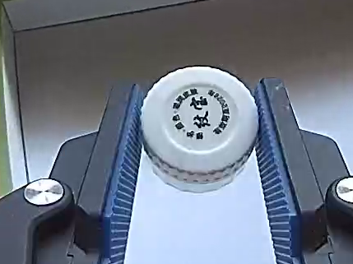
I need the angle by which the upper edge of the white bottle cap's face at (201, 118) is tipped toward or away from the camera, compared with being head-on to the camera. 19 degrees away from the camera
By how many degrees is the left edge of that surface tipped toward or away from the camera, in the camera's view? 0 degrees
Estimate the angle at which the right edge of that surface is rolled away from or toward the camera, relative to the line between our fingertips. 1 degree toward the camera
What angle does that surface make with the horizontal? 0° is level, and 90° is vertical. 6 degrees
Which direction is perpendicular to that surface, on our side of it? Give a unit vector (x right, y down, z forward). [-0.04, -0.31, -0.95]
